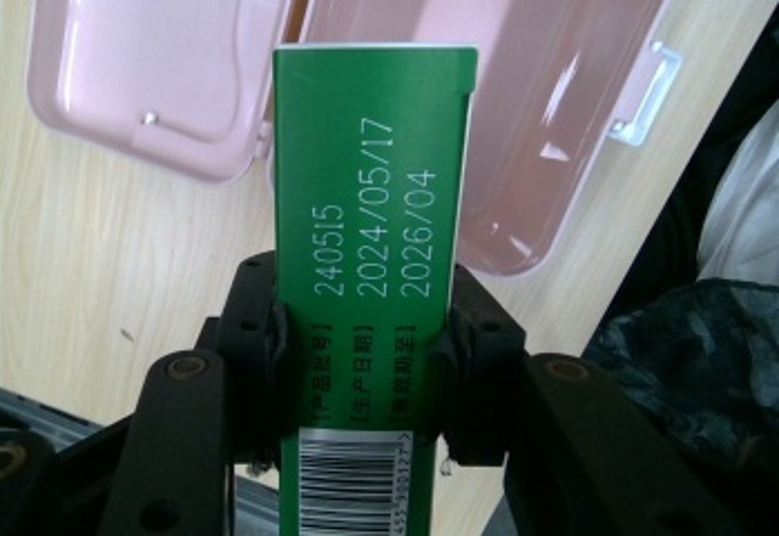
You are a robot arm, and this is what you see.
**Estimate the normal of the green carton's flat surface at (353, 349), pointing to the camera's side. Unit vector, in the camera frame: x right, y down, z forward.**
x=0.13, y=0.22, z=-0.97

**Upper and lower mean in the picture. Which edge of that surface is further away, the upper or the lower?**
lower

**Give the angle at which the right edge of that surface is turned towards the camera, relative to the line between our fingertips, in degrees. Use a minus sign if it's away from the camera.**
2

